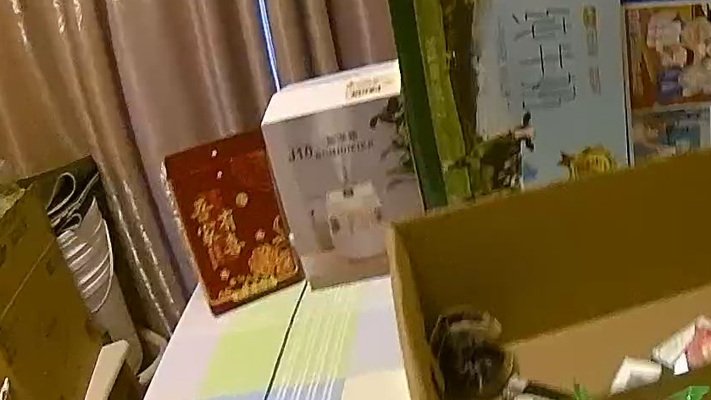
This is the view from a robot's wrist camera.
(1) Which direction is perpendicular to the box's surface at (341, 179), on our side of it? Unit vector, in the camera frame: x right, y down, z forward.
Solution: (-0.07, 0.42, -0.91)
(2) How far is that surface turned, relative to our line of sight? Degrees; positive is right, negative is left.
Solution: -6
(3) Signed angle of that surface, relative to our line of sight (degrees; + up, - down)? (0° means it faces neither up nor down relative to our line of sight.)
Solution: -23
